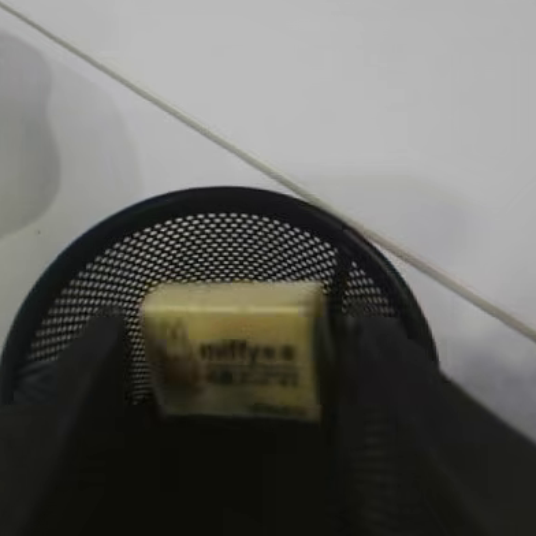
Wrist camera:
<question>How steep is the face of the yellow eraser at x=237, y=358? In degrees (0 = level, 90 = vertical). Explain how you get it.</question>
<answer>Normal (right, down, forward): [-0.19, 0.43, -0.88]
Up: [-0.01, -0.47, -0.88]
Result: 55°</answer>
